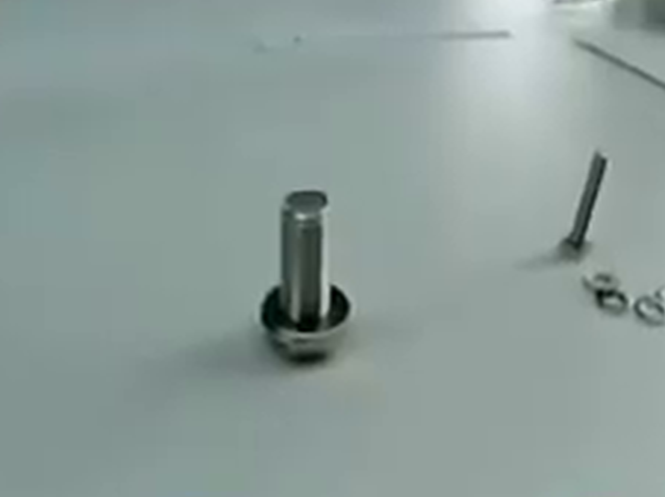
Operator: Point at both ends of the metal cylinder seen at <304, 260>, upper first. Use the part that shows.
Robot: <301, 192> and <306, 328>
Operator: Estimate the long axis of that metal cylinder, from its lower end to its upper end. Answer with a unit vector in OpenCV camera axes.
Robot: (0.00, -0.83, -0.56)
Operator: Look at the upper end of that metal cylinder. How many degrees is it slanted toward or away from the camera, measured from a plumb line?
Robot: Away from the camera by 3°.
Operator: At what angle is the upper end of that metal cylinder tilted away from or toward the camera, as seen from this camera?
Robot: Toward the camera by 35°.
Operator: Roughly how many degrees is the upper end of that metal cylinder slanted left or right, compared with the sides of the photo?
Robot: Left by 2°.
